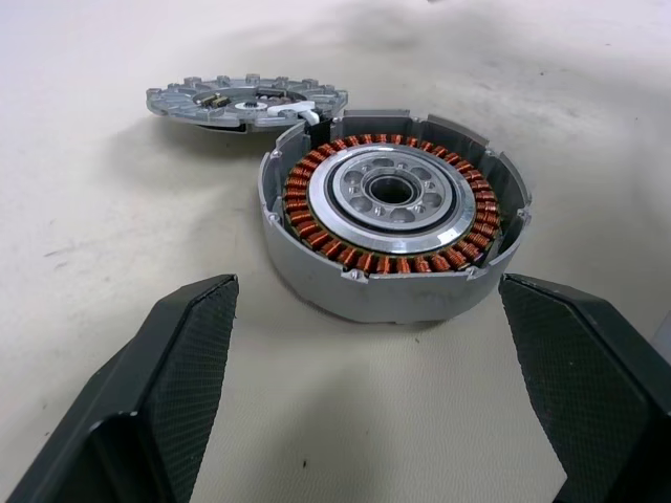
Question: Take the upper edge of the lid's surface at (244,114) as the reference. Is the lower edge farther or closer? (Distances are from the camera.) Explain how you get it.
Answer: Normal (right, down, forward): [0.06, -0.83, -0.56]
Result: Closer

